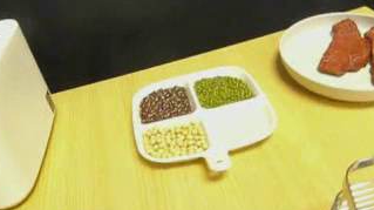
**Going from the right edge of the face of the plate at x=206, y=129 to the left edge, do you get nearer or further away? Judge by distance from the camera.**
further away

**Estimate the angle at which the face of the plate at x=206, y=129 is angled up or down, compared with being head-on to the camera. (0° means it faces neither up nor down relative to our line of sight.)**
up by 47°

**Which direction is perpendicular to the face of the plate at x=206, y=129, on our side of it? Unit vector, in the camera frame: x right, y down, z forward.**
(-0.16, -0.77, -0.62)

